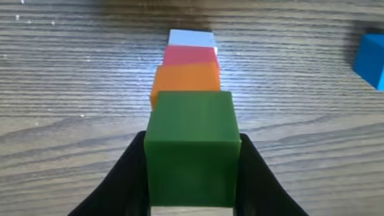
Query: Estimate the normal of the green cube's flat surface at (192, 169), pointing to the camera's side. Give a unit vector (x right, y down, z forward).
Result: x=-0.01, y=0.40, z=-0.92
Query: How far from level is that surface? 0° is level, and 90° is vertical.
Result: 8 deg
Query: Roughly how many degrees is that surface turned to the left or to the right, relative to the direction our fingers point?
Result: 0 deg
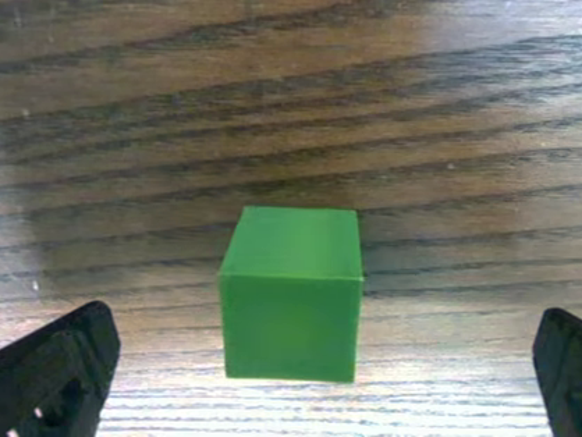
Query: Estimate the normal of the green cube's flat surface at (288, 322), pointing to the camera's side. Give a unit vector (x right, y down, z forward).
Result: x=-0.08, y=0.43, z=-0.90
